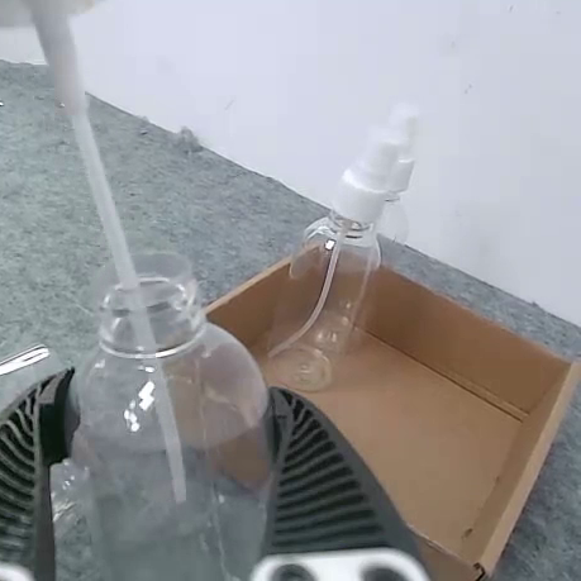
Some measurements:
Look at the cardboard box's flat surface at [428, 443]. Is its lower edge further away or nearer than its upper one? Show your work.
Normal (right, down, forward): x=0.18, y=-0.79, z=-0.59
Result: Nearer
